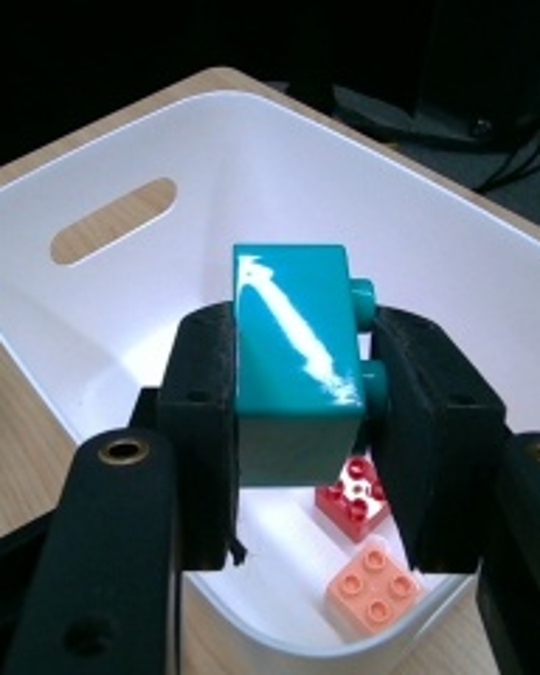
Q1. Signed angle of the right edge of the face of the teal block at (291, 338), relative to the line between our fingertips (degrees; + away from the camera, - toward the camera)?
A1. -3

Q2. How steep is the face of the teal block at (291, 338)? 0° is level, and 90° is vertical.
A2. 5 degrees.

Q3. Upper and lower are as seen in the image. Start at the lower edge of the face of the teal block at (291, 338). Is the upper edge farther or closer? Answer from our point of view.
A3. Farther.

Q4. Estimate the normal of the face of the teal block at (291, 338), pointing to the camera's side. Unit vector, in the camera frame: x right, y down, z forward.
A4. x=-0.02, y=-0.59, z=-0.81

